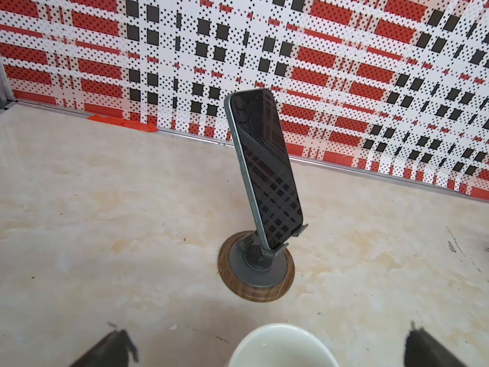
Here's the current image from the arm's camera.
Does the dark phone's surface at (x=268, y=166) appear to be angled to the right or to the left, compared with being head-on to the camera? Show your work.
Normal (right, down, forward): (0.73, -0.09, -0.68)
Result: right
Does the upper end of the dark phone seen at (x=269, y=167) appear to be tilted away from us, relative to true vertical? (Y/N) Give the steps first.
Ends: upper (x=247, y=89); lower (x=290, y=245)
Axis, lower to upper (right, down, forward): (-0.30, -0.93, -0.20)
Up: (0.20, -0.77, -0.60)
Result: Y
